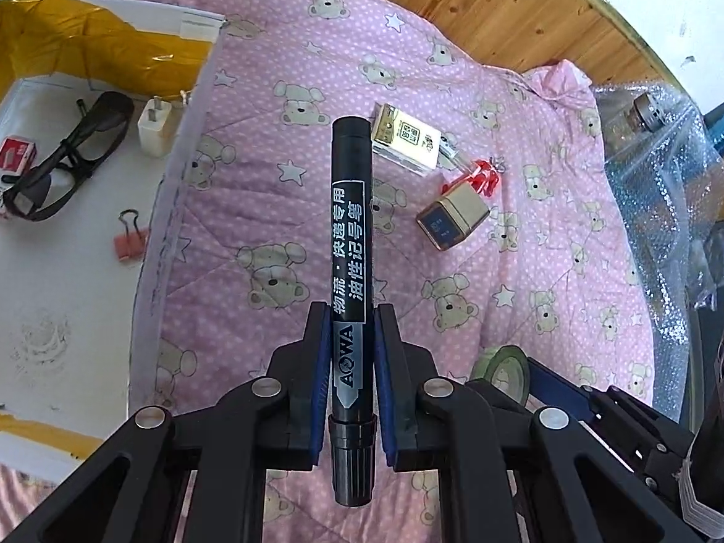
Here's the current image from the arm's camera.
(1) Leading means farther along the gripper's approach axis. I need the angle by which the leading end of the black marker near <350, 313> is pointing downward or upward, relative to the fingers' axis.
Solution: Up by 62 degrees
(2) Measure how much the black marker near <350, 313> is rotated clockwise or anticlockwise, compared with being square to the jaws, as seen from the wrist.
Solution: Anticlockwise by 1 degree
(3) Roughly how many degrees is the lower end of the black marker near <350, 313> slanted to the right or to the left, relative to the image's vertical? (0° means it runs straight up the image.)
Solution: Right by 1 degree
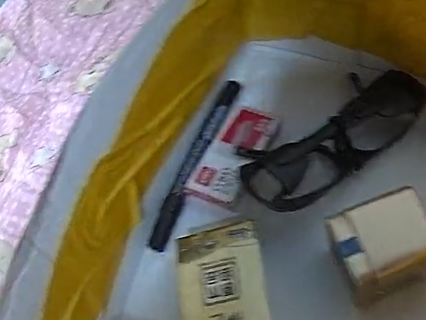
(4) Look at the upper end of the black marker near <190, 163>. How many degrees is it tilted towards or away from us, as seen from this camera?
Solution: Away by 22 degrees
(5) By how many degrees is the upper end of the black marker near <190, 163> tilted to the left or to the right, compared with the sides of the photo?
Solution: Right by 26 degrees
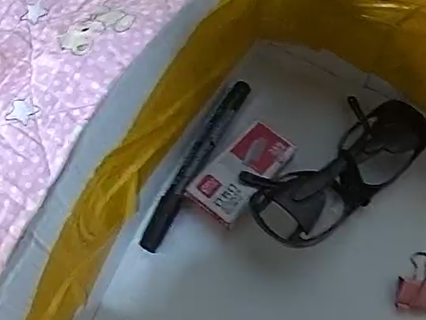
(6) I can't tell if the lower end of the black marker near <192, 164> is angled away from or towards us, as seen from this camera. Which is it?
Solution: Towards
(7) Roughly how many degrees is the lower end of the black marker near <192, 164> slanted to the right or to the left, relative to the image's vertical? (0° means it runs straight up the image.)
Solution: Left by 31 degrees
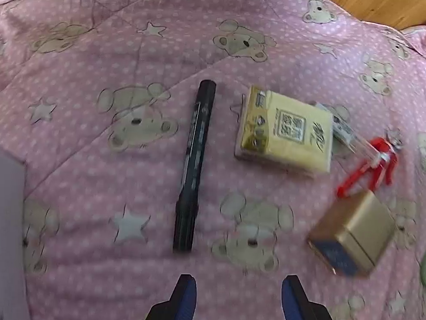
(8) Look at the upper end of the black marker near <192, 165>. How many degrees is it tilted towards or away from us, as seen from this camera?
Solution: Away by 19 degrees
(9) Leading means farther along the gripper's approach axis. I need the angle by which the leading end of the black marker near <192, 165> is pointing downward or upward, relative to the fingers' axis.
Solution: Up by 68 degrees
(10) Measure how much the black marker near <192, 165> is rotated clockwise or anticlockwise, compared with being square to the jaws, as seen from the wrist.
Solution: Clockwise by 6 degrees
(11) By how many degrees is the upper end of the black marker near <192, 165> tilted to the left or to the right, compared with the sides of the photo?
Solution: Right by 8 degrees
